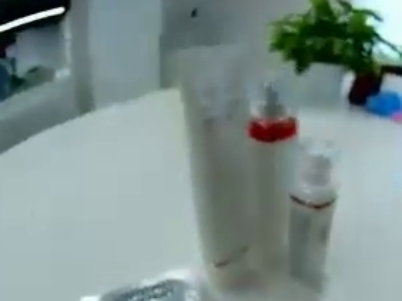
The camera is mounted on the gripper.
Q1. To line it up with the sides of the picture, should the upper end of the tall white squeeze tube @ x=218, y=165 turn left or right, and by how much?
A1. turn it right by 4 degrees

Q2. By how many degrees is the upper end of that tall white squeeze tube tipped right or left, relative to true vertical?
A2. left by 1 degree

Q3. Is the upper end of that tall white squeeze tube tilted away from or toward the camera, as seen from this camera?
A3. toward the camera

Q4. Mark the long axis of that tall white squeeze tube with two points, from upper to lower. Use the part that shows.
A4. x=213, y=45 and x=232, y=286

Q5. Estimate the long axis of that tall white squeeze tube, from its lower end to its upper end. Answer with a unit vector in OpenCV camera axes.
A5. x=-0.11, y=-0.94, z=-0.33

